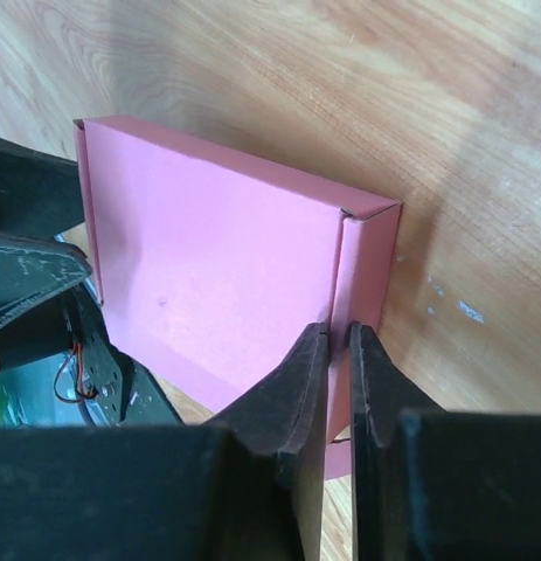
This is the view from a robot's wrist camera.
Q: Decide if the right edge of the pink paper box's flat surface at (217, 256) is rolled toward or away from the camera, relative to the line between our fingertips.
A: Toward.
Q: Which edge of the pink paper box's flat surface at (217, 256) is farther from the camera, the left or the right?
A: Left.
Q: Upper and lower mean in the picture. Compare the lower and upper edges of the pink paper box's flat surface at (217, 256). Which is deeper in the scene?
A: Lower.
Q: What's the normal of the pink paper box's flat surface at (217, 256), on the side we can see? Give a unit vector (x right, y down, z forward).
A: (-0.65, 0.32, -0.69)
